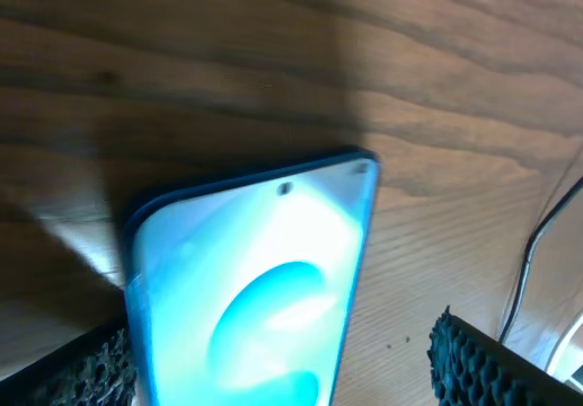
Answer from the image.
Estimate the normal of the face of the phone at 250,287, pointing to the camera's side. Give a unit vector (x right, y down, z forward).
(0.58, 0.40, -0.71)

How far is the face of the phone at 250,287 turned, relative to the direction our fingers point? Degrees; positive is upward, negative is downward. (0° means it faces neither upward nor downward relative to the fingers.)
-3

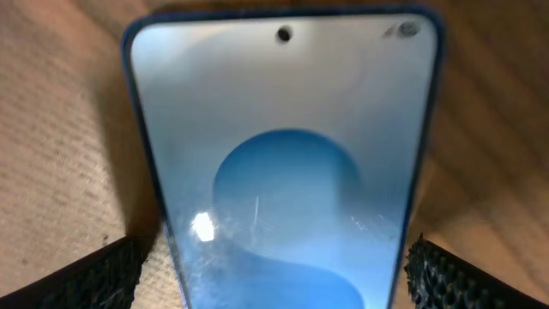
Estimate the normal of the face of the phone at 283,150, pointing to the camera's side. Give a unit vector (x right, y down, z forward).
(0.05, 0.40, -0.92)

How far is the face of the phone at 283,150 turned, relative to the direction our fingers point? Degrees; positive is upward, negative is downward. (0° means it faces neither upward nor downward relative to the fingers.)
2

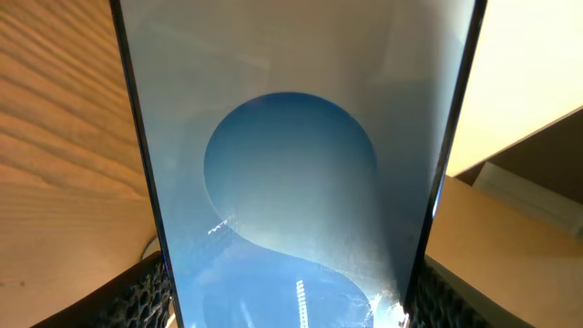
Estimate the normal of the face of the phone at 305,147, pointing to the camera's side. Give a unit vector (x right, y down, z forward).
(-0.04, 0.34, -0.94)

